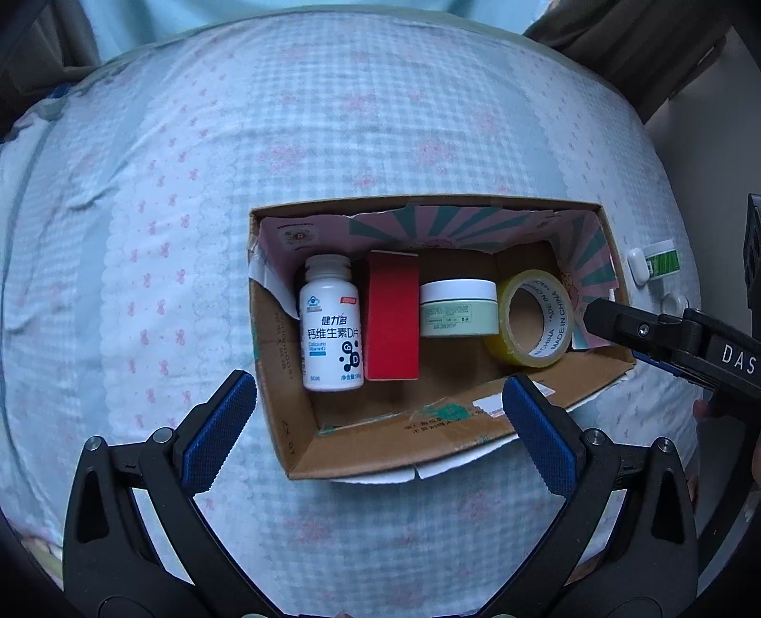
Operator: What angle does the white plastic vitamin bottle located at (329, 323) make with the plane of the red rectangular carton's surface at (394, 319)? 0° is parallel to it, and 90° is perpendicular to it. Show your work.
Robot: Ends: upper (327, 254); lower (334, 392)
Axis, lower to upper (right, down, forward): x=-0.08, y=-0.98, z=0.18
Other normal: x=0.18, y=-0.13, z=-0.97
Result: 3°
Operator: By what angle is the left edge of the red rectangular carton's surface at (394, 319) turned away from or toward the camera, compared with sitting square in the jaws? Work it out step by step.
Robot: Normal (right, down, forward): x=0.18, y=-0.13, z=-0.97
Line between the fingertips: x=1.00, y=0.01, z=0.02
Result: toward by 10°
